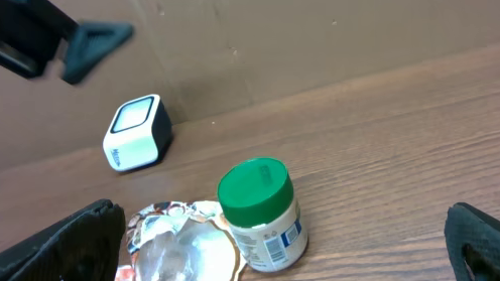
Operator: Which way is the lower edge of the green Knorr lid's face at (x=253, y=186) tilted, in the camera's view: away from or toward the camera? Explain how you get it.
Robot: Normal (right, down, forward): (-0.33, -0.78, -0.53)
Result: Toward.
